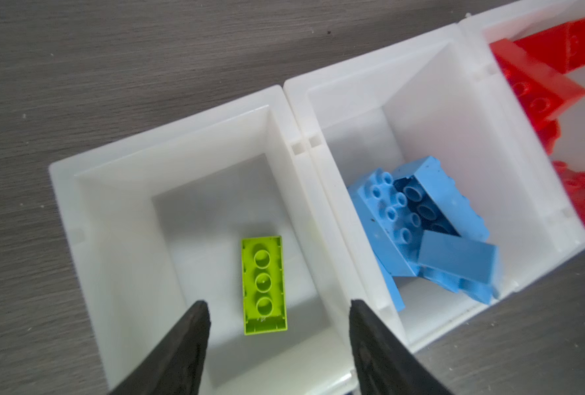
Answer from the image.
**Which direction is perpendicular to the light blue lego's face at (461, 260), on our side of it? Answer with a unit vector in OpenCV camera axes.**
(-0.61, -0.31, -0.72)

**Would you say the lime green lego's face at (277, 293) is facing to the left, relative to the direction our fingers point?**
No.

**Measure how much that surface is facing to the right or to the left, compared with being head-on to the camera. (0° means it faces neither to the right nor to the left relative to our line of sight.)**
8° to the right.

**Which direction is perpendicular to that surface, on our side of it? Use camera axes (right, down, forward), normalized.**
(0.20, -0.13, -0.97)

